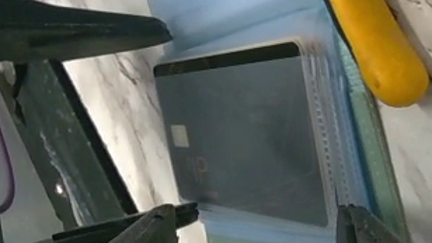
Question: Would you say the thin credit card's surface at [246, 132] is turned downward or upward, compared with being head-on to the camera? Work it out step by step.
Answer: Normal (right, down, forward): x=-0.81, y=0.25, z=-0.52
Result: Down

